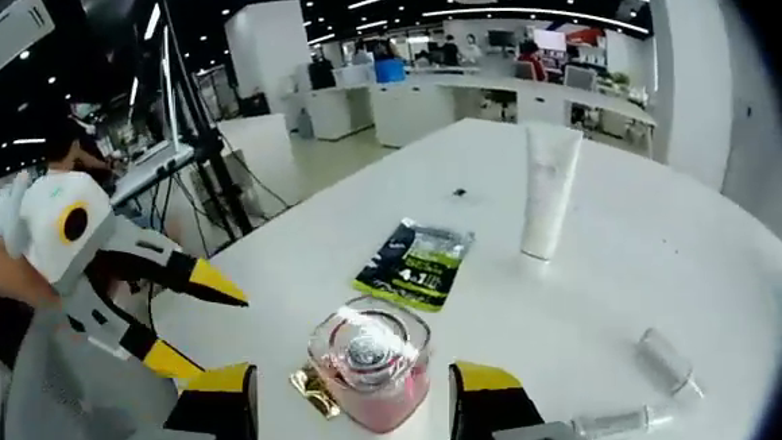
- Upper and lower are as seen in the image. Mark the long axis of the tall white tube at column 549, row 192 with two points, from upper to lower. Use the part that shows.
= column 555, row 125 and column 536, row 257
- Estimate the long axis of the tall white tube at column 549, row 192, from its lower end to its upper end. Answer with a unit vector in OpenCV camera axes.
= [-0.09, -0.87, -0.49]
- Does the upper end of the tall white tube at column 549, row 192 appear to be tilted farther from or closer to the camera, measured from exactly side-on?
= closer
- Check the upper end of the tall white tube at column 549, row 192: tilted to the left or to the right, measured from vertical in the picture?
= right
